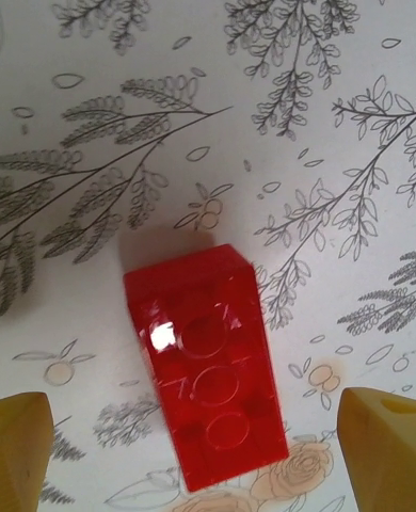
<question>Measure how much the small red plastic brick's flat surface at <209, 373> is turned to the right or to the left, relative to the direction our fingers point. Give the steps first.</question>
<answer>Normal (right, down, forward): [0.24, 0.30, -0.92]
Fingers: [-0.04, -0.43, 0.90]
Result: 12° right</answer>
